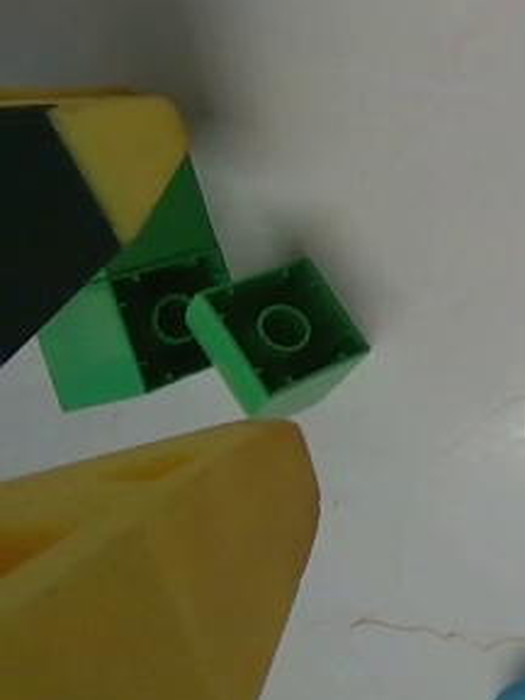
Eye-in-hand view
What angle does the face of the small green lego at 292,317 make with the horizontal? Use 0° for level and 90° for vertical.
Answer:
80°
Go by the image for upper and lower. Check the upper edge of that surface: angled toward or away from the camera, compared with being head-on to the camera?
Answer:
away from the camera
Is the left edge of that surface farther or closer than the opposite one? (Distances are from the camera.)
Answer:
closer
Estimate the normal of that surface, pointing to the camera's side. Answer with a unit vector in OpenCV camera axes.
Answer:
x=0.29, y=-0.37, z=-0.89
